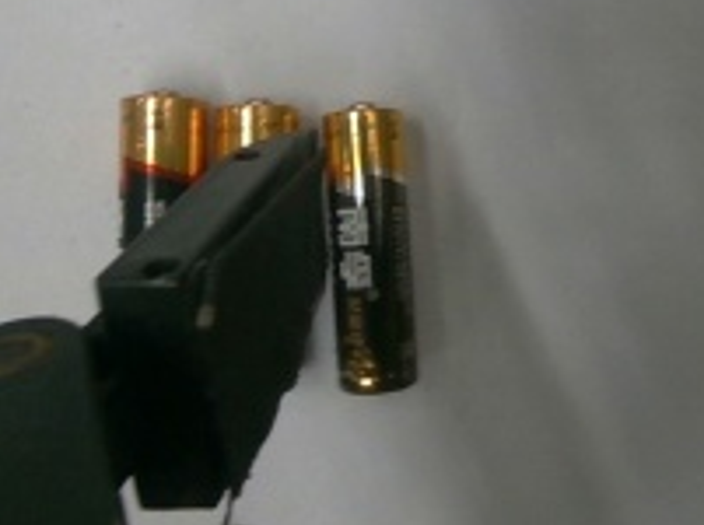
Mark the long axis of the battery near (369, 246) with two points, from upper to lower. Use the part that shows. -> (361, 106) and (378, 393)
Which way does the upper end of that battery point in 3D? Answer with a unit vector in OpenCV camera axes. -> x=-0.07, y=-0.99, z=-0.09
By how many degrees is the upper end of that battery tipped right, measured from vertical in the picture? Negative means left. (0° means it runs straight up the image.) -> -3
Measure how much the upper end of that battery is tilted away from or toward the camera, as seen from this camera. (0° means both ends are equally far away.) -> toward the camera by 4 degrees
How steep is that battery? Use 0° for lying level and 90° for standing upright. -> 1 degree
